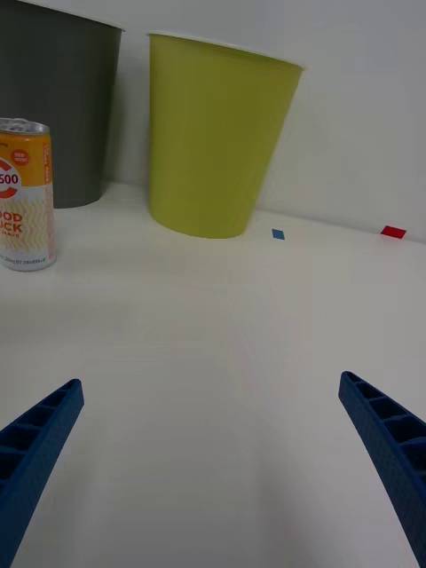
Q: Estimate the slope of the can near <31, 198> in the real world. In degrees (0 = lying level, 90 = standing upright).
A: 88°
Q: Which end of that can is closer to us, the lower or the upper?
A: Upper
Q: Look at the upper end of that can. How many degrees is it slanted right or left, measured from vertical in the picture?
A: 3° left
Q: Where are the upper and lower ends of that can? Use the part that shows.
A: <27, 119> and <34, 271>
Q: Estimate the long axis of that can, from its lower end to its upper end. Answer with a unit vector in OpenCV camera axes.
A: x=0.22, y=-0.83, z=-0.51
